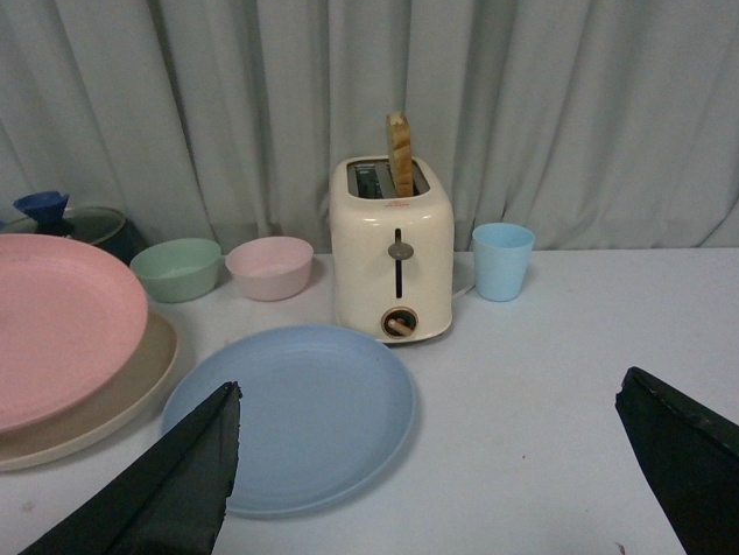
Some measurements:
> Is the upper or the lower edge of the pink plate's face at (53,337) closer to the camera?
lower
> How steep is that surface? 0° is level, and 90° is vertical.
21 deg
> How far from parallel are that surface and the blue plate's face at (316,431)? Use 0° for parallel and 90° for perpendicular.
23 deg
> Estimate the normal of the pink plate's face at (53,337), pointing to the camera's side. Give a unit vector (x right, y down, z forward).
x=0.26, y=-0.70, z=-0.67
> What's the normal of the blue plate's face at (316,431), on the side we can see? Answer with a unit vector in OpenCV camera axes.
x=-0.06, y=-0.86, z=-0.50
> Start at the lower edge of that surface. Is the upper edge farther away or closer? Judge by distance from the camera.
farther away
